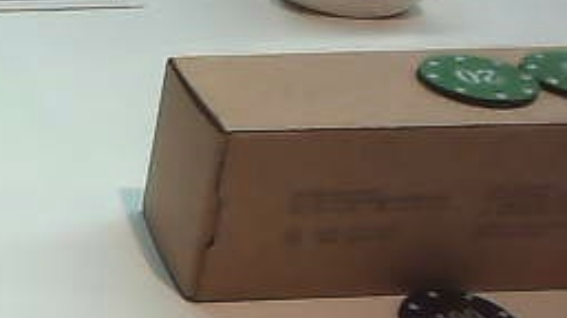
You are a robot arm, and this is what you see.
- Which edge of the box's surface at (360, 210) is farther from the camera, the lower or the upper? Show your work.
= Normal (right, down, forward): x=0.38, y=0.45, z=-0.81
Result: the lower edge
